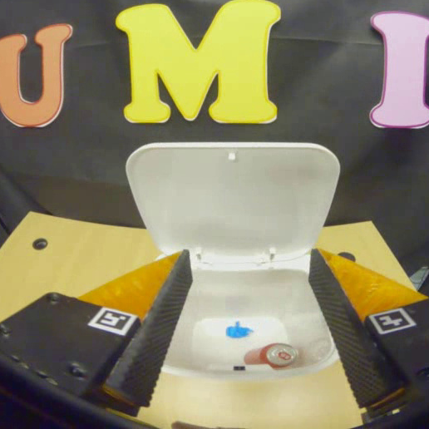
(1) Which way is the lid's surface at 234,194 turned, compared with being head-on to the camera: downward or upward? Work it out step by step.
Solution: Normal (right, down, forward): (-0.04, 0.67, -0.74)
Result: downward
